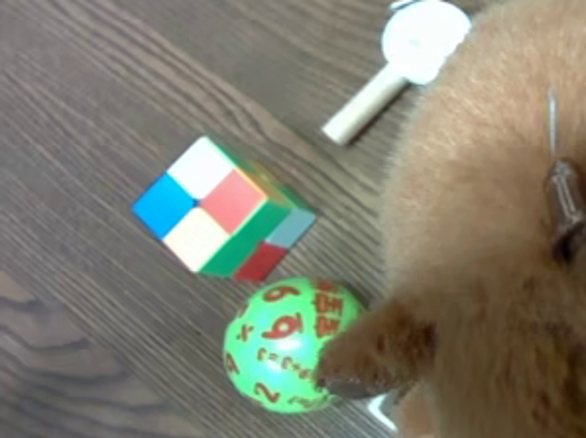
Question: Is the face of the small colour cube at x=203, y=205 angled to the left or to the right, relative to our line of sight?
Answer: left

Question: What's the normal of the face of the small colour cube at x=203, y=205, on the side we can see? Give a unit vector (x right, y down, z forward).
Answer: [-0.48, -0.21, -0.85]

